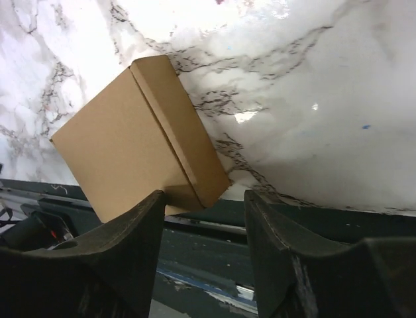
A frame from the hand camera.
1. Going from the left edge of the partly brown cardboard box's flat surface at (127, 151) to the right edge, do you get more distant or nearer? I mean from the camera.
nearer
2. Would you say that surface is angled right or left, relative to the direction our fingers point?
left
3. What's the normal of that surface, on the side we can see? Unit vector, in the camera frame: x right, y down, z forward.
(-0.55, 0.41, -0.73)
